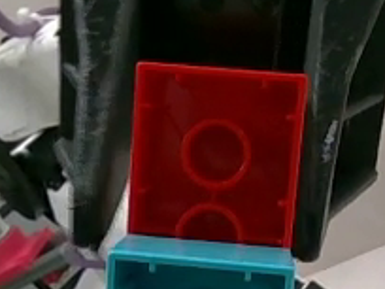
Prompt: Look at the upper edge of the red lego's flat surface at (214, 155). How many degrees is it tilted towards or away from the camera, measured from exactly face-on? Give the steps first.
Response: Normal (right, down, forward): (-0.12, 0.04, -0.99)
Result: 3 deg towards the camera

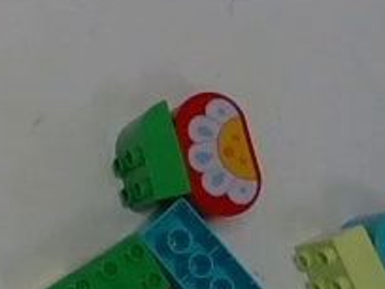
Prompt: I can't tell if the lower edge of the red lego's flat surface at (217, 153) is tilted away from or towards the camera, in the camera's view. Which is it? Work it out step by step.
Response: Normal (right, down, forward): (0.44, -0.23, -0.87)
Result: towards the camera

